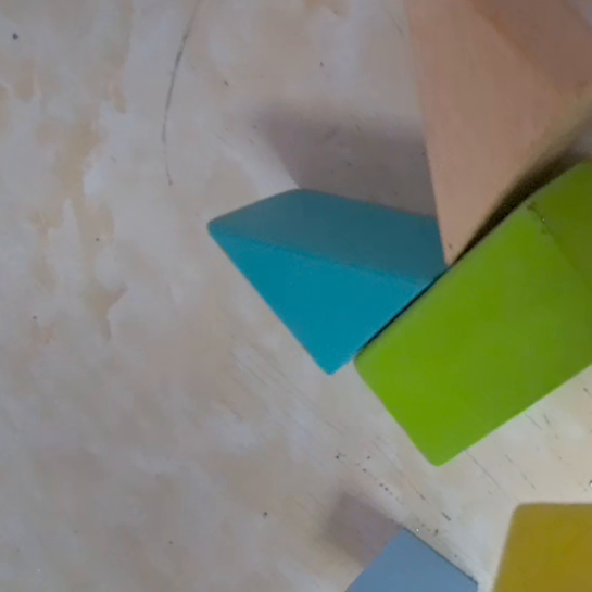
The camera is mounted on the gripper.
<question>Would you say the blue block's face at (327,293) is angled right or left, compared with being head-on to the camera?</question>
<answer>left</answer>
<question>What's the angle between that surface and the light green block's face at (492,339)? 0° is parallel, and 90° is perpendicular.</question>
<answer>0°</answer>
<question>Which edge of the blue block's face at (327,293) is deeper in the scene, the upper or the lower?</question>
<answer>lower</answer>
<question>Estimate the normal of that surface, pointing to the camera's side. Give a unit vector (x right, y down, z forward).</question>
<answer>[-0.66, 0.38, -0.65]</answer>
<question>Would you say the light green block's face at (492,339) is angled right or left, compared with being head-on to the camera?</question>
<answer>left</answer>
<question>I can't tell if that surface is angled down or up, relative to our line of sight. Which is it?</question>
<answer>down</answer>
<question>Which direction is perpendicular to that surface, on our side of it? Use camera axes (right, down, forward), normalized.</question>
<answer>[-0.66, 0.38, -0.64]</answer>
